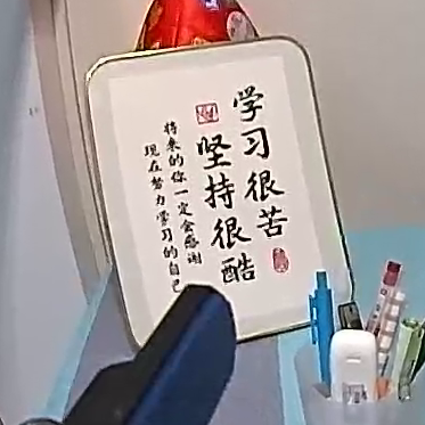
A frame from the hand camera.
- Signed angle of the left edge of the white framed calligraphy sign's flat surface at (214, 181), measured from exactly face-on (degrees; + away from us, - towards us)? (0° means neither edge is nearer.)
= -6
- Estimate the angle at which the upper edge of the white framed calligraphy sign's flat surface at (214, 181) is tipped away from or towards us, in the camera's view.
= away from us by 4 degrees
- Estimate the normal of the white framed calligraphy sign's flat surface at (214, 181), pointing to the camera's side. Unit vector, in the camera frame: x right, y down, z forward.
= x=0.09, y=-0.03, z=-1.00
